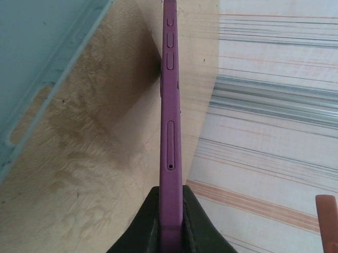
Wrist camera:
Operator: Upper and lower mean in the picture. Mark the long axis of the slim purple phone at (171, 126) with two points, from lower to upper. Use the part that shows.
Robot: (170, 252) and (171, 0)
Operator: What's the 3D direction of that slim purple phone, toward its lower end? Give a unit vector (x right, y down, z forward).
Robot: [-0.01, 0.90, -0.44]
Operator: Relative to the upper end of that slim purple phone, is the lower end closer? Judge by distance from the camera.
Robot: Yes.
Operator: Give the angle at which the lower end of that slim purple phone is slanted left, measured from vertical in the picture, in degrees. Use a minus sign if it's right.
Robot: 0
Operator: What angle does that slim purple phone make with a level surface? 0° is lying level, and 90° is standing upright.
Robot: 19 degrees.
